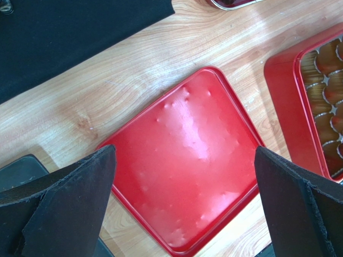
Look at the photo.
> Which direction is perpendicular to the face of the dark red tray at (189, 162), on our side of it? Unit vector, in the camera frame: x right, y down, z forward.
(0.32, 0.13, -0.94)
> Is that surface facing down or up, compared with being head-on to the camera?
Down.
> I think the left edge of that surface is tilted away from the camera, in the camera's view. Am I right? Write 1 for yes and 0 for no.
0
